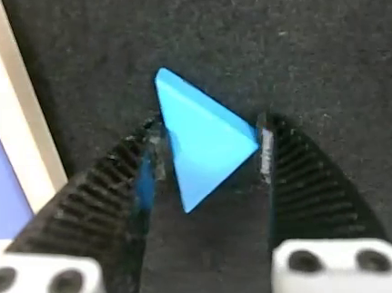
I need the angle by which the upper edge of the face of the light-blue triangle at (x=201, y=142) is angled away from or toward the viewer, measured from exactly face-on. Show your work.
Normal (right, down, forward): [-0.05, 0.63, -0.78]
Result: 39 degrees toward.
